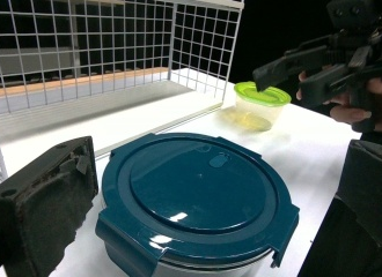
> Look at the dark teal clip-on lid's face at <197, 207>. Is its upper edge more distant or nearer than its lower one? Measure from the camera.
more distant
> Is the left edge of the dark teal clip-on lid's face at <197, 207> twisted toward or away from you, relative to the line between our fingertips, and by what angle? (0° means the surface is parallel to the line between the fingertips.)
toward by 9 deg
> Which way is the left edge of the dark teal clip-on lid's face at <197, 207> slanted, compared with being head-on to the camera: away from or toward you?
toward
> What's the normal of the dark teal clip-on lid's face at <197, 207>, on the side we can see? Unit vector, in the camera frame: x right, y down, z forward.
(0.15, -0.85, -0.50)
